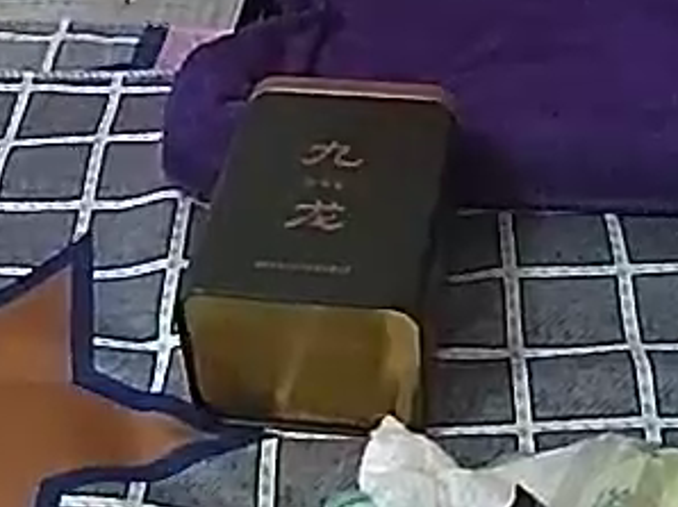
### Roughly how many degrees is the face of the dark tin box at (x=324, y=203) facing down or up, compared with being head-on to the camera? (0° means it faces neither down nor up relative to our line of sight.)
up by 50 deg

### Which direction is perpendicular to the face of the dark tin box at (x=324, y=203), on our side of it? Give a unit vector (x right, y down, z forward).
x=-0.05, y=-0.74, z=-0.67

